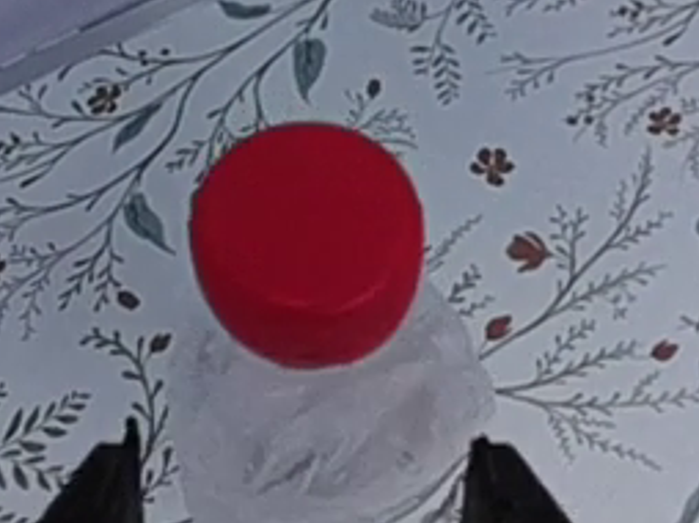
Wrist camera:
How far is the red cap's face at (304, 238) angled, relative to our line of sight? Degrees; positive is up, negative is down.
16
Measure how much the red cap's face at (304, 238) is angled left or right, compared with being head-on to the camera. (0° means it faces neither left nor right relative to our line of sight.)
Left by 6 degrees
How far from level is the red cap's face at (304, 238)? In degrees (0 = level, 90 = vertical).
10 degrees
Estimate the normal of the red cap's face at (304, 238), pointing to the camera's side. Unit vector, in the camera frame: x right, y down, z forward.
x=-0.05, y=-0.24, z=-0.97
